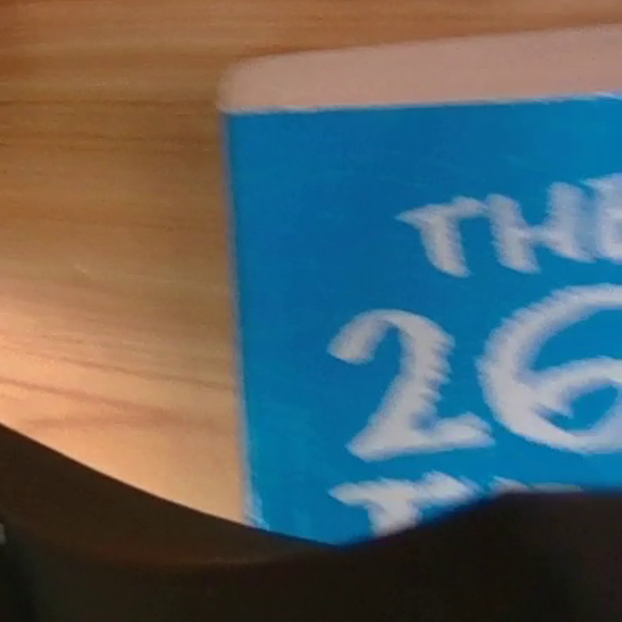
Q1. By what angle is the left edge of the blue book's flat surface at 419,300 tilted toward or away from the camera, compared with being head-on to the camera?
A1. 0°

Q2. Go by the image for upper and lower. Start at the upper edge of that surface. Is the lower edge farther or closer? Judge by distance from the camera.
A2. Farther

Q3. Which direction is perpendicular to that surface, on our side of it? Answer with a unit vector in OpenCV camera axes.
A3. (-0.07, 0.45, -0.89)

